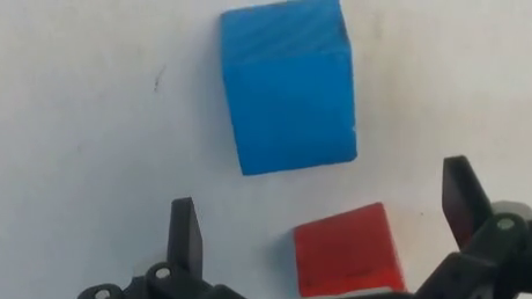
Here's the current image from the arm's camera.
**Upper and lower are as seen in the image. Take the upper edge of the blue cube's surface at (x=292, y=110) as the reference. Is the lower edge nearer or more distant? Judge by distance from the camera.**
more distant

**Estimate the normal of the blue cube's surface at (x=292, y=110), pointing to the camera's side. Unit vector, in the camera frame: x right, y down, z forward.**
[0.01, 0.54, -0.84]

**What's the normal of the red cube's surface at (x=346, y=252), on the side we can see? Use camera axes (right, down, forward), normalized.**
[-0.33, -0.77, -0.54]

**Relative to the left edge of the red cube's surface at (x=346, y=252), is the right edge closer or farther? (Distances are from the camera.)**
closer

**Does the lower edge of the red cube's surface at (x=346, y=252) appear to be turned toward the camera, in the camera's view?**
yes

